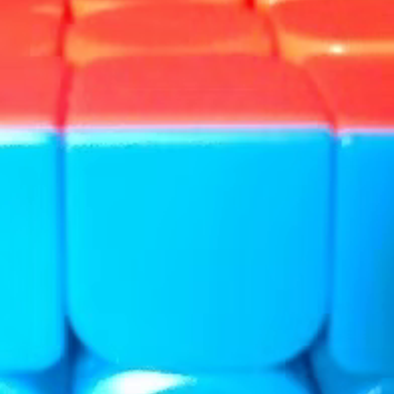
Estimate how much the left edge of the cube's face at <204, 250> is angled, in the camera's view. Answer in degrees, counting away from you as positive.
-6

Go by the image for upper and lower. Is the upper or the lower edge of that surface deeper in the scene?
The lower edge

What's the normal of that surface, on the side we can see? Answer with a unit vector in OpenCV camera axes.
x=0.09, y=0.40, z=-0.91

